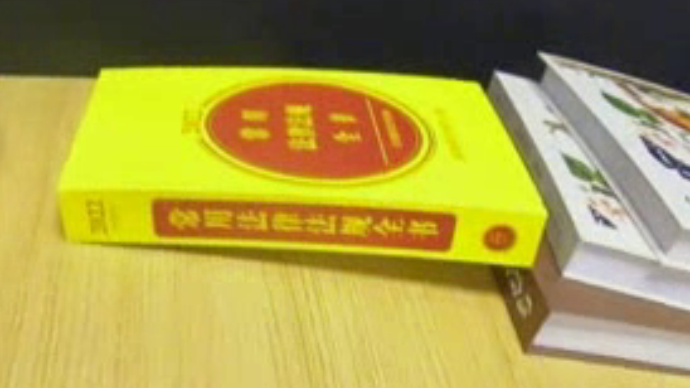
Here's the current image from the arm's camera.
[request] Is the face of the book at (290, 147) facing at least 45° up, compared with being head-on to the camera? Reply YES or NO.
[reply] YES
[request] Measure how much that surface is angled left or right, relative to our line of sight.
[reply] Right by 4°.
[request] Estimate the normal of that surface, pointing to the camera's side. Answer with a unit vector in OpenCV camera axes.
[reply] x=0.09, y=-0.81, z=-0.58
